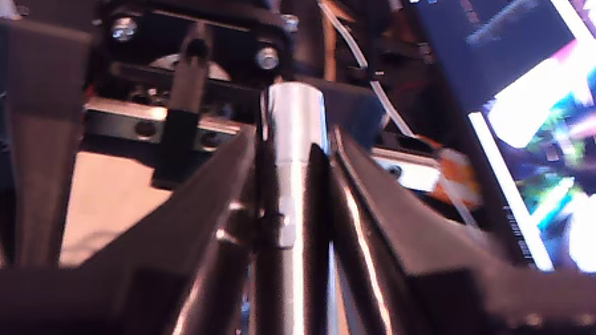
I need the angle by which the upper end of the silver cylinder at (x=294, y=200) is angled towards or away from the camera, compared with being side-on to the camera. Away by 20°
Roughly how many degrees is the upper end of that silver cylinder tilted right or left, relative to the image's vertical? Left by 2°
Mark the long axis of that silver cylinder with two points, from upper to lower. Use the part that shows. (x=290, y=83) and (x=299, y=334)
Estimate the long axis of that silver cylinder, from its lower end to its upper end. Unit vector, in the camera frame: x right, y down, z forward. (-0.03, -0.92, 0.38)
